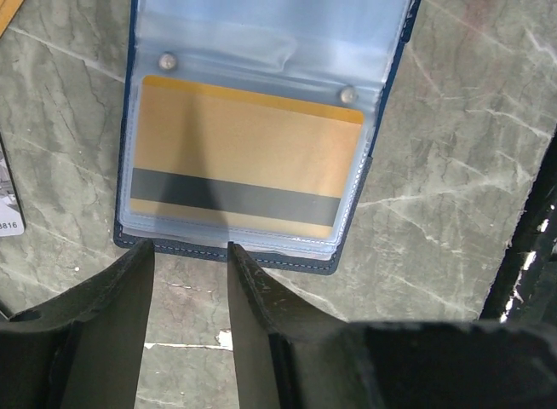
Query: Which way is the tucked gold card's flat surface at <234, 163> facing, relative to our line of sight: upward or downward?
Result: down
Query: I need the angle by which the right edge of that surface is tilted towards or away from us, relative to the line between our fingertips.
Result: 1 deg away
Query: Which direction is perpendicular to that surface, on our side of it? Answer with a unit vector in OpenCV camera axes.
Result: x=0.19, y=0.33, z=-0.92
